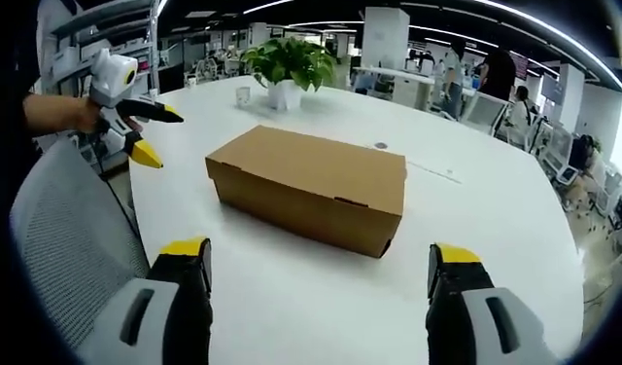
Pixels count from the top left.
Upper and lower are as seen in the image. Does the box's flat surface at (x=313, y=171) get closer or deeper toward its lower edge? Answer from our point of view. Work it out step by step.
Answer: Normal (right, down, forward): [0.03, -0.80, -0.60]
Result: closer
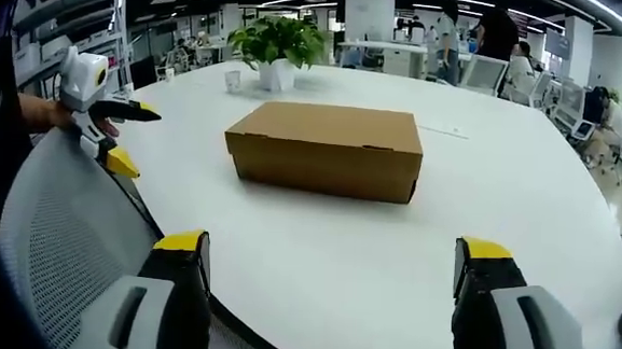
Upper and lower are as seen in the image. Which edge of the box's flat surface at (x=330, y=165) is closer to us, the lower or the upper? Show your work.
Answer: Normal (right, down, forward): [-0.30, 0.60, -0.74]
Result: upper
